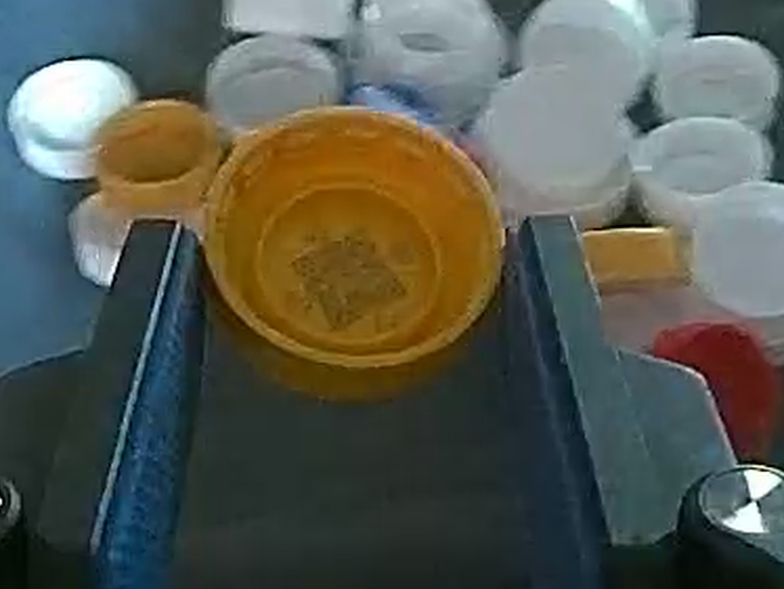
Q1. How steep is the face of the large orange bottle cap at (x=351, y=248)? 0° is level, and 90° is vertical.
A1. 18°

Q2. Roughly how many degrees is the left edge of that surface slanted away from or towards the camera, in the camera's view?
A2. towards by 2°

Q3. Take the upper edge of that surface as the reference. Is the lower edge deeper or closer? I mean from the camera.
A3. closer

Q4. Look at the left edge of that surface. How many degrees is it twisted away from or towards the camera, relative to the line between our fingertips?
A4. 0°

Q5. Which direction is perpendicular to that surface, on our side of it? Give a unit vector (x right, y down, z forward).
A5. x=0.06, y=-0.25, z=-0.97

